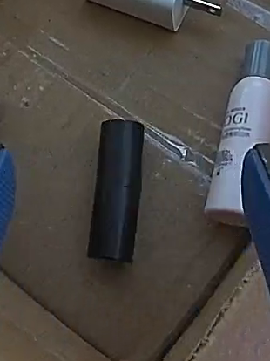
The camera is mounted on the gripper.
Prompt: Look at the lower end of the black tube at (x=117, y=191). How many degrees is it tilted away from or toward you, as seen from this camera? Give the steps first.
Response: Ends: lower (x=111, y=263); upper (x=124, y=119)
Axis, upper to lower (right, down, forward): x=-0.08, y=0.99, z=-0.12
Result: 5° toward me

